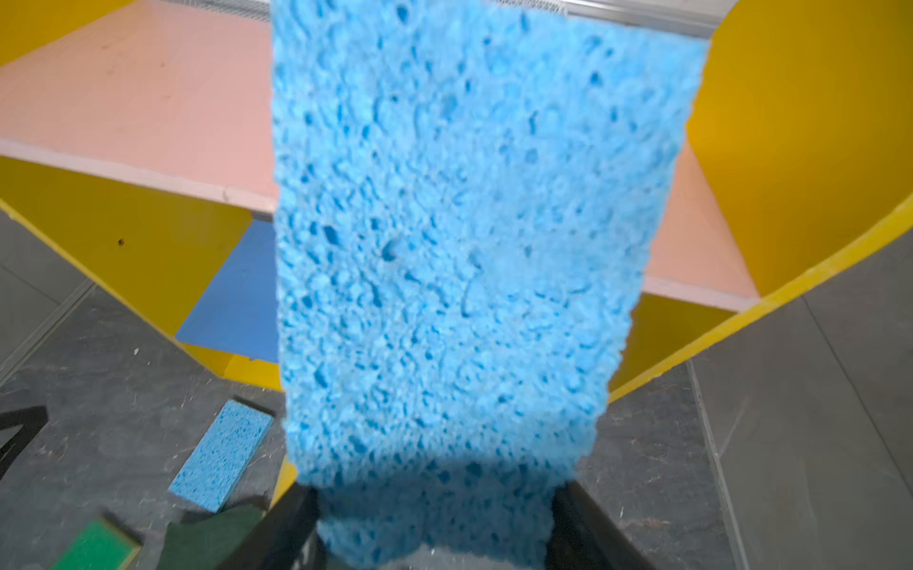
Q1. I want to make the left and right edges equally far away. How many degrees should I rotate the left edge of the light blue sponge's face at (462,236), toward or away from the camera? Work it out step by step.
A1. Normal (right, down, forward): [0.08, 0.26, -0.96]
Result: turn it 6° away from the camera

